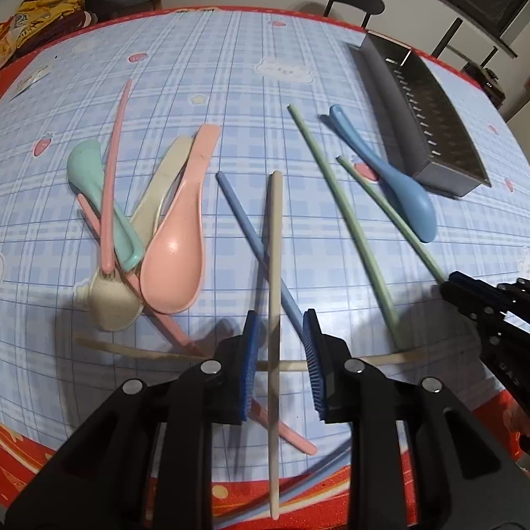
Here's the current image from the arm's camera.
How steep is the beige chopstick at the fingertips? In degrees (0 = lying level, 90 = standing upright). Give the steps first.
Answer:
Ends: upper (275, 170); lower (274, 520)
Axis, lower to upper (right, down, forward): (0.02, -0.97, 0.26)
Up: (0.13, -0.27, -0.96)
Result: 1°
